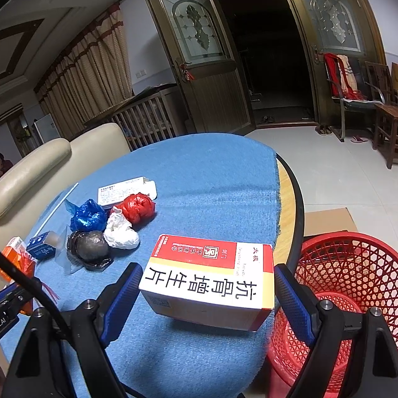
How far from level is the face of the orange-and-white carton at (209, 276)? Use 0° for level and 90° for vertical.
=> 12°
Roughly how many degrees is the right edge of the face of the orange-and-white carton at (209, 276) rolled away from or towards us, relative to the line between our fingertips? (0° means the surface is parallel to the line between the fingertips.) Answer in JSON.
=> {"direction": "towards", "degrees": 5}
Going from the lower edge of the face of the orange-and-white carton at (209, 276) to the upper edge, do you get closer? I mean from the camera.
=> no
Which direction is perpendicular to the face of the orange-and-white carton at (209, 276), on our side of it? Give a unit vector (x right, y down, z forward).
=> x=-0.10, y=-0.77, z=-0.63
